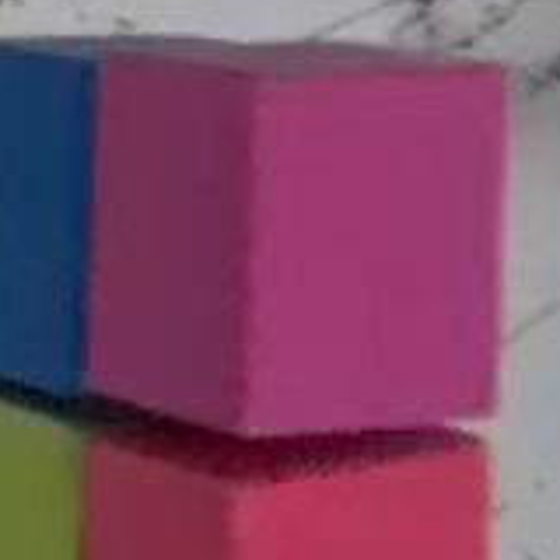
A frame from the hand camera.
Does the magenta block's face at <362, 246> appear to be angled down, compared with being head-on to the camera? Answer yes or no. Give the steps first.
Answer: Normal (right, down, forward): (0.80, 0.17, -0.57)
Result: Yes.
